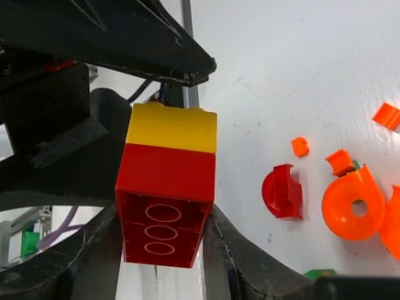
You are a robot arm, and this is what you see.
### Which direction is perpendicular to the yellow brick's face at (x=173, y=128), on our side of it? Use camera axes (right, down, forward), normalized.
(0.05, -0.58, -0.81)

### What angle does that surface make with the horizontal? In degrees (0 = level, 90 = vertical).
54 deg

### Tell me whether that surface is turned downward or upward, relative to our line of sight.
up

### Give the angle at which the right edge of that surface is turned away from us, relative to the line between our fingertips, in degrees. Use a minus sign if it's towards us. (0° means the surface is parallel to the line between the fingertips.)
1

